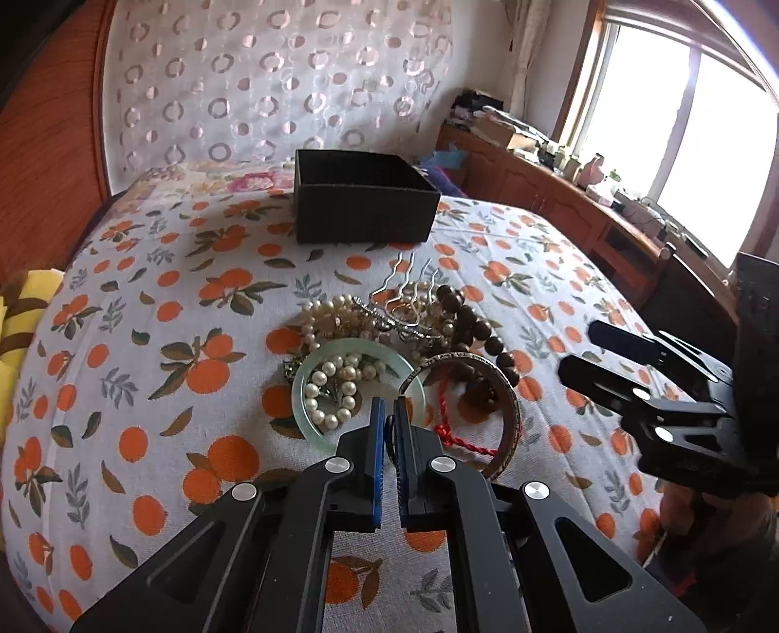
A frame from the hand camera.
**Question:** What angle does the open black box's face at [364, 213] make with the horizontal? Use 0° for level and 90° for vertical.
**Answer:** 89 deg

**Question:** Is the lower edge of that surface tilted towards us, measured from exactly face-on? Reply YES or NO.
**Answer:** NO

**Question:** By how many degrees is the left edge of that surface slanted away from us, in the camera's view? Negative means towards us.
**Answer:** -13

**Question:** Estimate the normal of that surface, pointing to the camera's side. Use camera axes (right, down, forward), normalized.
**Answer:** x=0.27, y=0.72, z=-0.64

